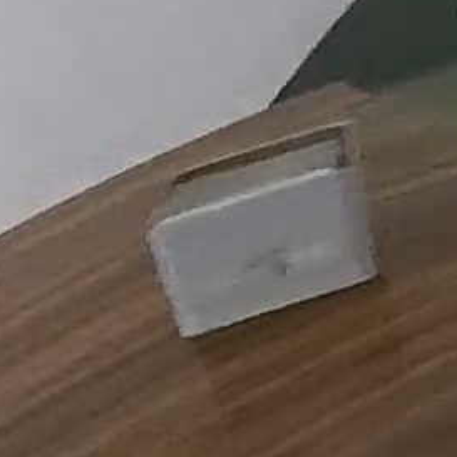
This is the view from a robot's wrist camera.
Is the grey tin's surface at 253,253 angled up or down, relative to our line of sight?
Down.
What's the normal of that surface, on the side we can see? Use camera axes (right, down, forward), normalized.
x=-0.09, y=0.35, z=-0.93
